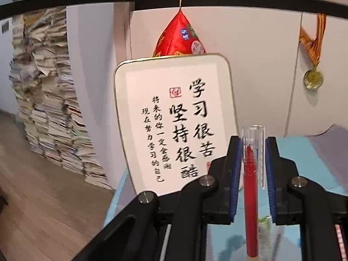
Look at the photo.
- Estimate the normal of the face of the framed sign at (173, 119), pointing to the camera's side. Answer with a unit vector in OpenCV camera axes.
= [0.03, 0.13, -0.99]
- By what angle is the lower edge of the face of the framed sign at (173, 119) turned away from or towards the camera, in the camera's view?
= away by 4 degrees
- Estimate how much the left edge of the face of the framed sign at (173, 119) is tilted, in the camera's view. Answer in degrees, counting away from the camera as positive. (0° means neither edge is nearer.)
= -2
